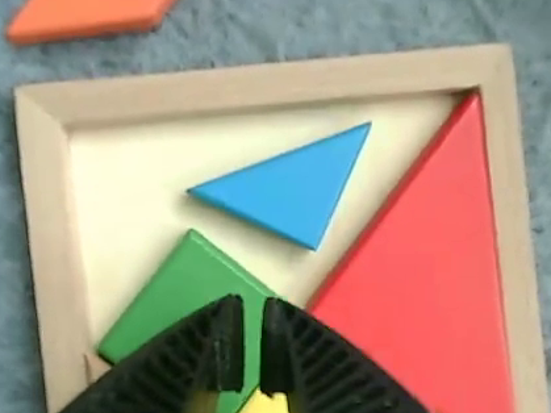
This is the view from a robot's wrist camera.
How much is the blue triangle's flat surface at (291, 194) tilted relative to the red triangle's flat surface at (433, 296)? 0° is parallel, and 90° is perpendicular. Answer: 4 degrees
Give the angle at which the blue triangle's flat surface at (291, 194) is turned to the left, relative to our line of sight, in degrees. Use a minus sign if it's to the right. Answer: -7
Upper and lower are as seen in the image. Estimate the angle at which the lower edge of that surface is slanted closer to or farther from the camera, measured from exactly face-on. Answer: 6 degrees closer
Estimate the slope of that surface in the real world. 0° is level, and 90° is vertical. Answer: 4 degrees
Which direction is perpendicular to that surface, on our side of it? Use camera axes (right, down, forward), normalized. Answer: (0.09, -0.09, -0.99)
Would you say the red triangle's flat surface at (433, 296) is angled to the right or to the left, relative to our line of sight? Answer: Right
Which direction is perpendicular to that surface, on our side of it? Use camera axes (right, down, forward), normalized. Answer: (0.11, -0.01, -0.99)
